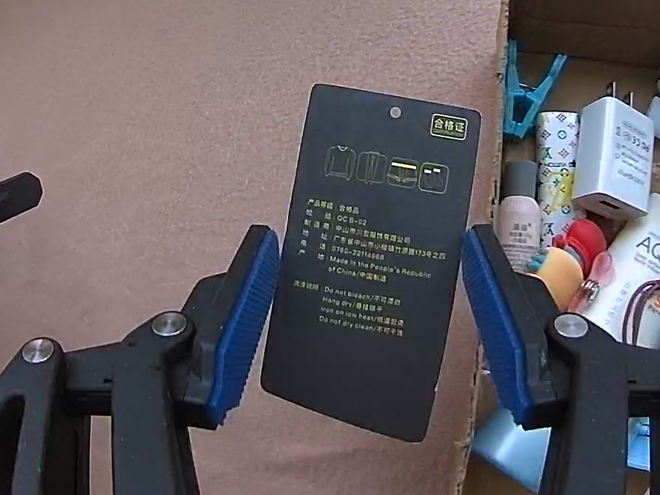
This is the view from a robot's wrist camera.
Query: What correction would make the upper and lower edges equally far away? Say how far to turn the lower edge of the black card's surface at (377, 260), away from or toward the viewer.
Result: turn it toward the viewer by 2 degrees
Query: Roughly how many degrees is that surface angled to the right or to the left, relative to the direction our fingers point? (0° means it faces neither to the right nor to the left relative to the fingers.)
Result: left by 6 degrees
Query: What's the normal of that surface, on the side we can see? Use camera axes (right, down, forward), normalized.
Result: [-0.16, 0.01, -0.99]
